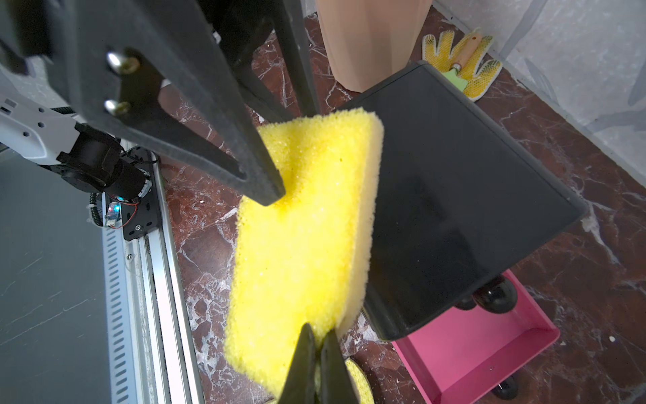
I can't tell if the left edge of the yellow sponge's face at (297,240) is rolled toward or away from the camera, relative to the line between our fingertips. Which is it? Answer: away
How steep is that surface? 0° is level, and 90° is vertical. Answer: 29°
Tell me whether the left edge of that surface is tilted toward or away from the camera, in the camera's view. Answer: away
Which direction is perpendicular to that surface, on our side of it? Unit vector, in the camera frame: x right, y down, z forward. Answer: [-0.54, -0.15, -0.83]
